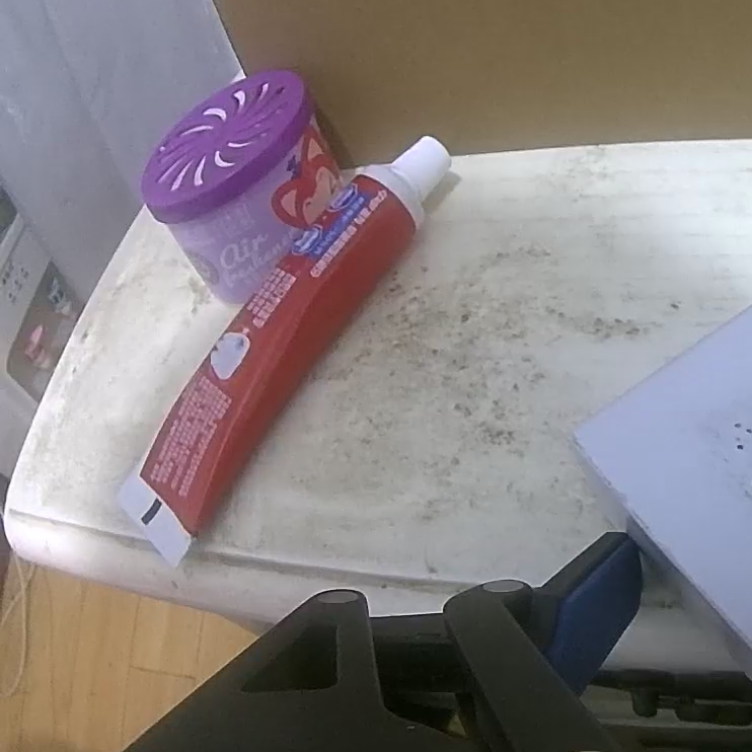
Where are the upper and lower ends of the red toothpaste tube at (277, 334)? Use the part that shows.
(440, 143) and (143, 543)
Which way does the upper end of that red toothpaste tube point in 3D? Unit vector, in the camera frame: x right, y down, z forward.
x=0.61, y=-0.78, z=0.10
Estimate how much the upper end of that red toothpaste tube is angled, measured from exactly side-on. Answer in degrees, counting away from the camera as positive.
3
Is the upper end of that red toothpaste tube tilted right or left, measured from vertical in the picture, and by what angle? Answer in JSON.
{"direction": "right", "degrees": 37}
